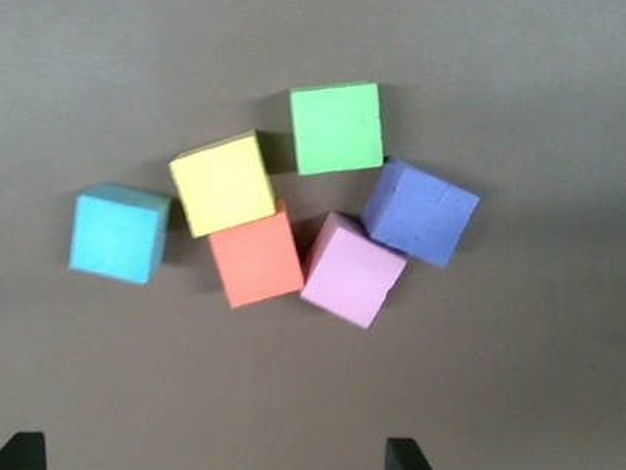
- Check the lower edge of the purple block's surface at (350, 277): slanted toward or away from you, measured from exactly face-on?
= Away
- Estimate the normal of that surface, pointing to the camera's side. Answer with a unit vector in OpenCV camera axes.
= [0.06, 0.23, -0.97]
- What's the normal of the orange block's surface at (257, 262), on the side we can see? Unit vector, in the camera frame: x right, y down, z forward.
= [0.07, 0.24, -0.97]
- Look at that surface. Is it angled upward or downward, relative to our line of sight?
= Down
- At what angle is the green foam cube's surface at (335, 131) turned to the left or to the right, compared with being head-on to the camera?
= 6 deg right
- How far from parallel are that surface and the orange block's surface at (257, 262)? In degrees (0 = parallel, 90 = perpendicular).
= 1 deg
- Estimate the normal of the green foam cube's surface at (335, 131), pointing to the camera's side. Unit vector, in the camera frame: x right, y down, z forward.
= [0.07, 0.23, -0.97]
